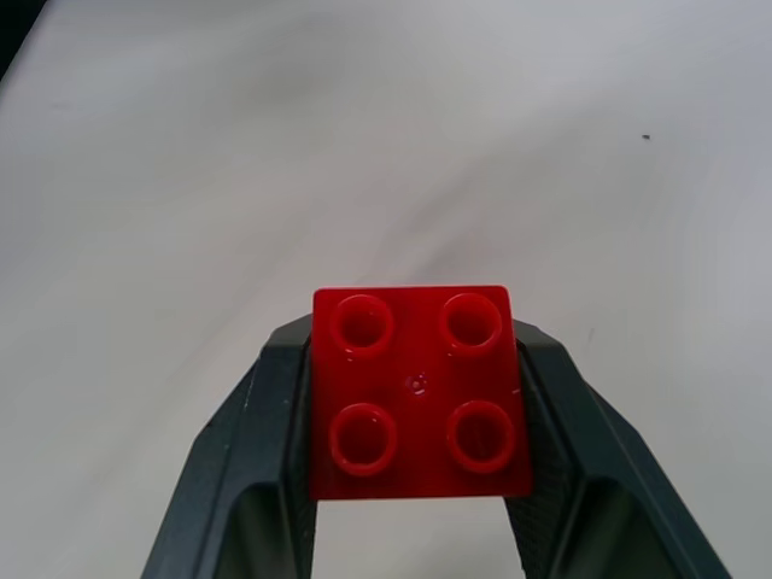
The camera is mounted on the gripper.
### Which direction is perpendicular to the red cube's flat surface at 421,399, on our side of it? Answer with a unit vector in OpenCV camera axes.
x=-0.02, y=-0.26, z=-0.96

